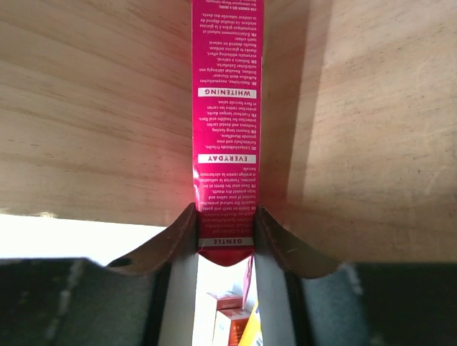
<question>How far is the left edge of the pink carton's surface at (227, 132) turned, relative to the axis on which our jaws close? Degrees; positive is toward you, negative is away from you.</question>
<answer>8</answer>
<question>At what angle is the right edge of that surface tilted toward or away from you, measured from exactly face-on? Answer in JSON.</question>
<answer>{"direction": "away", "degrees": 7}</answer>
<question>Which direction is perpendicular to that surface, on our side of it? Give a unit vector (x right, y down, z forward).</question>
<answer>(0.13, 0.09, -0.99)</answer>
